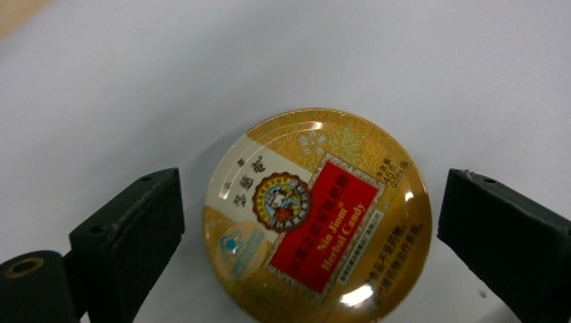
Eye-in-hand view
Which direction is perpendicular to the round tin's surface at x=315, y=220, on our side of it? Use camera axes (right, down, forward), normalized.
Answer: (-0.02, -0.03, -1.00)
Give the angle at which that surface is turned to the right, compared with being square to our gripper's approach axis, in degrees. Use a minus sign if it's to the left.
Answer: -1
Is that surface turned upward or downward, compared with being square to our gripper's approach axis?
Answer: up
